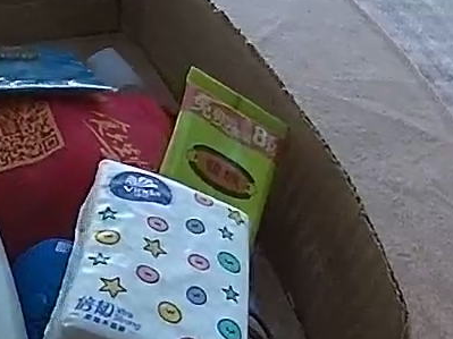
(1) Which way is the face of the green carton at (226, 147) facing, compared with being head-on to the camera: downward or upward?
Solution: Up.
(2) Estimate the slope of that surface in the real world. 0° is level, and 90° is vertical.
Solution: 17 degrees.
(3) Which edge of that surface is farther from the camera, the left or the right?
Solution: Right.
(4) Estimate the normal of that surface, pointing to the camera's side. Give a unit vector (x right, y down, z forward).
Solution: x=0.43, y=-0.49, z=-0.76
